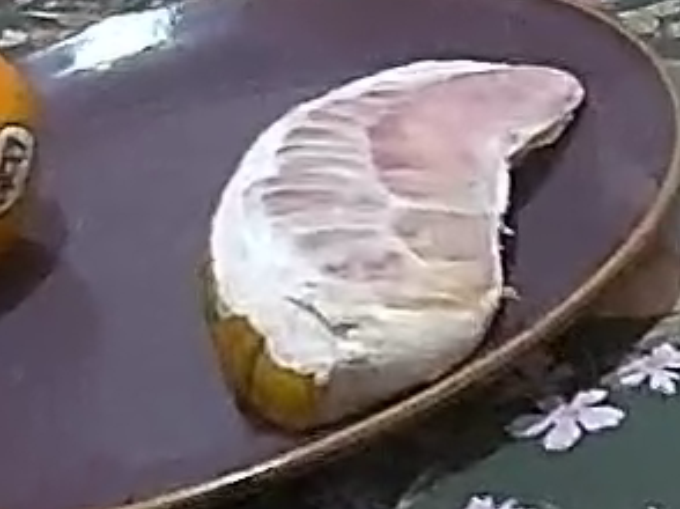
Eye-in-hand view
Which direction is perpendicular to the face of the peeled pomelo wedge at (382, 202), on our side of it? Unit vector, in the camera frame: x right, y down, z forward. x=0.03, y=-0.85, z=-0.52
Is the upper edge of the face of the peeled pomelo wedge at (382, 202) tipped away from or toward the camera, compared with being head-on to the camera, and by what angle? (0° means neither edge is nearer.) 61 degrees away
